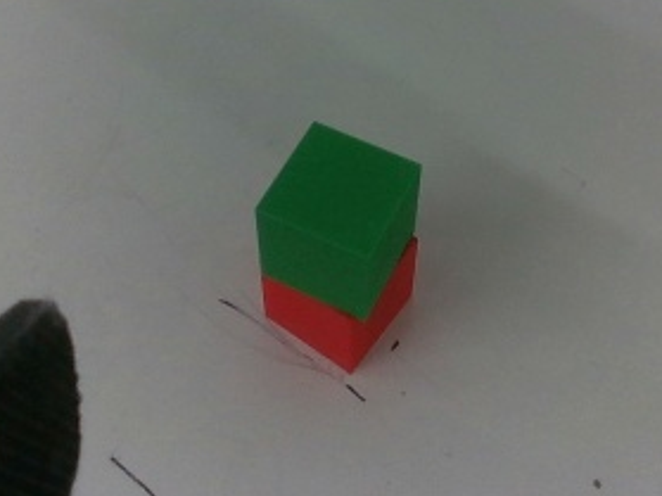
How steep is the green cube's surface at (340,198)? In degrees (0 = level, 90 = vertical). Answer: 4 degrees
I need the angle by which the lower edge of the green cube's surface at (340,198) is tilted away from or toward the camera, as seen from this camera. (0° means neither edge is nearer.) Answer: 30 degrees toward
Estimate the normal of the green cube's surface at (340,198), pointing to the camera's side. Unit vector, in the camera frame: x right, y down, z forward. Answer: [0.02, -0.46, -0.89]
